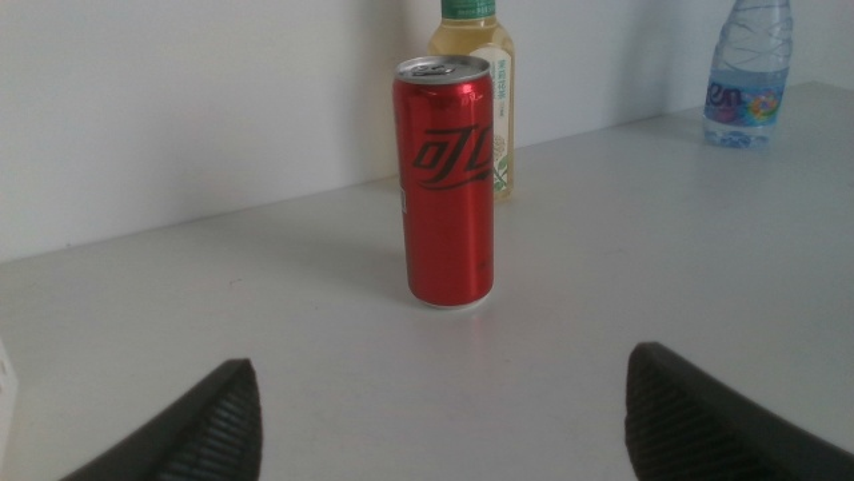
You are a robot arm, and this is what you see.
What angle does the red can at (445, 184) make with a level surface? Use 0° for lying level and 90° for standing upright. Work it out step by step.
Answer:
Ends: upper (441, 56); lower (449, 307)
Axis, lower to upper (right, down, forward): (-0.04, -0.84, -0.54)
Up: (-0.06, -0.87, -0.48)
Result: 86 deg.
